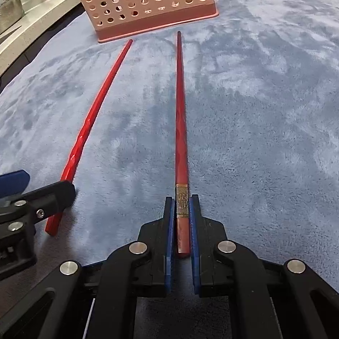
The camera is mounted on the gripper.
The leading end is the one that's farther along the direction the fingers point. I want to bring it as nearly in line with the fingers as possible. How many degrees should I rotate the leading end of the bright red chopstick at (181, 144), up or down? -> Turn it 38° down
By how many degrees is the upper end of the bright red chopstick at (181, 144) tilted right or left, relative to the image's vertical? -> 1° left
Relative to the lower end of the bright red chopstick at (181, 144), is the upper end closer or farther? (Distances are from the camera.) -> Farther
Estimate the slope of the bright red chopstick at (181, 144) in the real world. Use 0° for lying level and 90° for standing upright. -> 1°
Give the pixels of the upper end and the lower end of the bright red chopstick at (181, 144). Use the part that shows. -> (179, 31) and (183, 257)
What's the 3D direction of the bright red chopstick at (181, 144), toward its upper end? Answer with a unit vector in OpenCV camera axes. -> (0.02, -0.85, 0.53)
